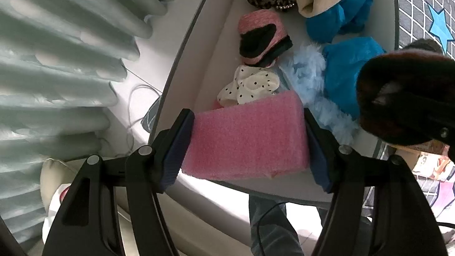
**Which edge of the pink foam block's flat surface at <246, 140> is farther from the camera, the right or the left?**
the left edge

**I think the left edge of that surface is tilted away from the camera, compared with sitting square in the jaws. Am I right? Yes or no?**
yes

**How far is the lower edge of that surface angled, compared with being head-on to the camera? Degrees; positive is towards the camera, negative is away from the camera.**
19

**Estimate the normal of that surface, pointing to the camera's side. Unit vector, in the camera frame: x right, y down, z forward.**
[-0.44, -0.37, -0.82]

